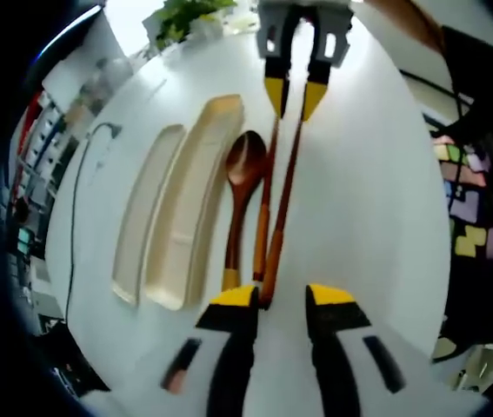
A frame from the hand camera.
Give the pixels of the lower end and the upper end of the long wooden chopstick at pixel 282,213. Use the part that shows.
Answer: 263,308 and 301,117
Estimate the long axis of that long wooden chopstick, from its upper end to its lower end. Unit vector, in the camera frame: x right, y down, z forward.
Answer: x=-0.25, y=0.90, z=-0.36
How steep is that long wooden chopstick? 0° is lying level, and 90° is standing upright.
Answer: 3°
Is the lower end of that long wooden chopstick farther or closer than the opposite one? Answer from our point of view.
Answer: closer
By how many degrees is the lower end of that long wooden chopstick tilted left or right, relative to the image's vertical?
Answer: left by 11°
